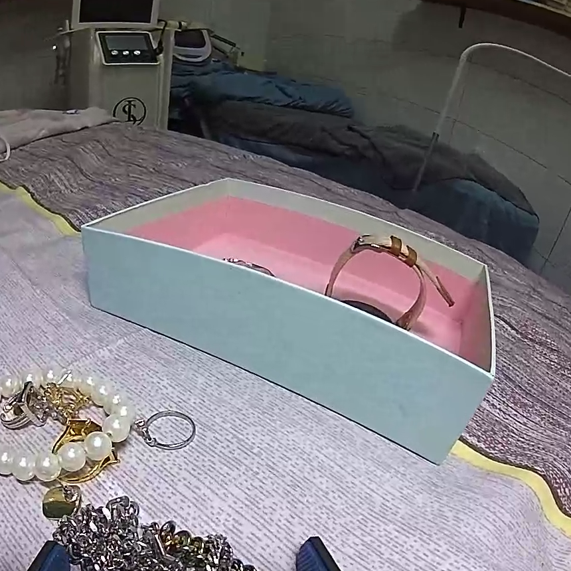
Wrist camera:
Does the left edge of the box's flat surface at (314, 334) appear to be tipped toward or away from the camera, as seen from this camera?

Away.

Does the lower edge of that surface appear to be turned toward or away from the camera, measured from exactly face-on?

Away.

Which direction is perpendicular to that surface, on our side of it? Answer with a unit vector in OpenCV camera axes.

x=-0.40, y=0.33, z=-0.85

